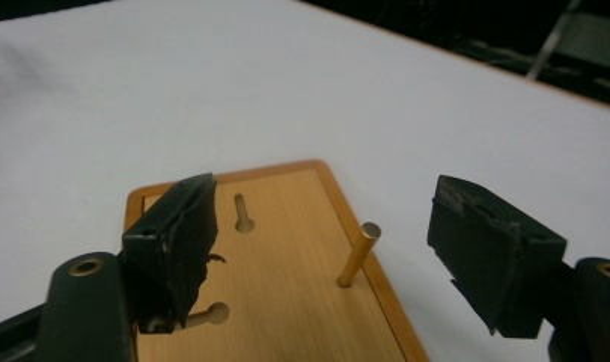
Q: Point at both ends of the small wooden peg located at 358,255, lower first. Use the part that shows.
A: 341,287 and 374,224
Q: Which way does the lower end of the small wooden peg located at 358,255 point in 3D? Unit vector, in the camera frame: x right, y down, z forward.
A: x=-0.17, y=0.70, z=0.70
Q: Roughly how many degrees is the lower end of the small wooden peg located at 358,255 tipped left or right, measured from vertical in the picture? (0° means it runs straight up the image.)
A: 28° left
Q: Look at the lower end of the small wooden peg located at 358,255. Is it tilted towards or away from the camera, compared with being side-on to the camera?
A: Away from the camera
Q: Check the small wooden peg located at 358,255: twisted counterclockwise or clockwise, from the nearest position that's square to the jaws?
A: Clockwise
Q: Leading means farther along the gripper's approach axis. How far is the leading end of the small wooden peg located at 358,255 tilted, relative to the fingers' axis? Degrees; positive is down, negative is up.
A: 63
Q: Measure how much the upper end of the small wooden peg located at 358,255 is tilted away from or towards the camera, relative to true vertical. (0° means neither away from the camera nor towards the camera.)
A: 3° away from the camera
